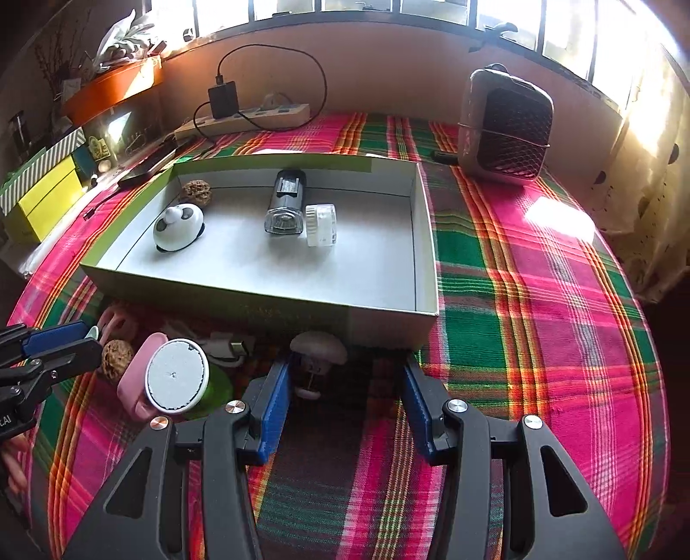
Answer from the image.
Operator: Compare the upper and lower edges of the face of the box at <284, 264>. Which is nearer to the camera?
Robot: Lower
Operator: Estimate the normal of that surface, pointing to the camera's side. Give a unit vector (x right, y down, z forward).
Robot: (0.01, -0.63, -0.78)
